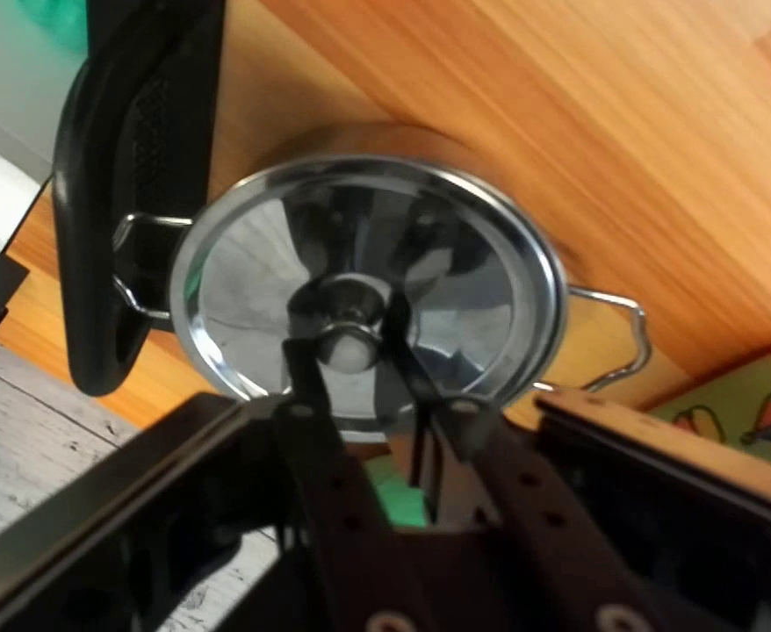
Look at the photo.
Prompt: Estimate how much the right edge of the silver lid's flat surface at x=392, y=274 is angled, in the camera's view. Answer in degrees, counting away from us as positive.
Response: -2

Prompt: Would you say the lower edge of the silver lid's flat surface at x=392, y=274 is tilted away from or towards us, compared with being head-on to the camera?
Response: away from us

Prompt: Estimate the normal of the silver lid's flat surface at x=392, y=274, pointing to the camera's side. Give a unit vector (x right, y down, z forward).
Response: (-0.04, 0.57, -0.82)

